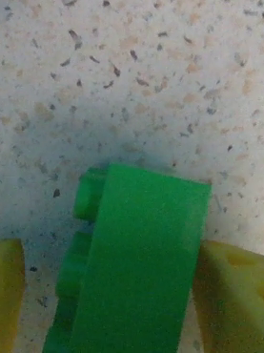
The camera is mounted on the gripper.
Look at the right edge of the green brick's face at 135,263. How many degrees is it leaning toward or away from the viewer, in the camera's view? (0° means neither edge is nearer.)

away by 4 degrees

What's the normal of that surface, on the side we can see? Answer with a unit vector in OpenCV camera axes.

[0.06, 0.07, -1.00]

